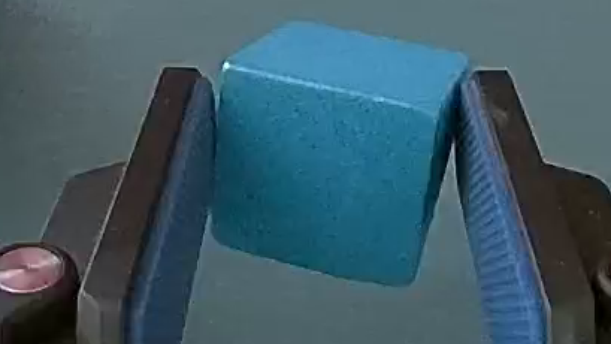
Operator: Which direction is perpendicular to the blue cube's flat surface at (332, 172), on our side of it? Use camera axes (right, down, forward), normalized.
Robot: x=-0.30, y=0.46, z=-0.84
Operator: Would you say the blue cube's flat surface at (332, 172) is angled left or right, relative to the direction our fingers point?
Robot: Left
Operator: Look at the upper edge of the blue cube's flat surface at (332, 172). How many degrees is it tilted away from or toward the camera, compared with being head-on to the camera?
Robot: Toward by 29°
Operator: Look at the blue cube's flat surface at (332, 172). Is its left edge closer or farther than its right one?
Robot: Farther
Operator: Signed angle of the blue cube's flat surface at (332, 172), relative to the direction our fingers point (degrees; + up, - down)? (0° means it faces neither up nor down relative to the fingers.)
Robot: 6
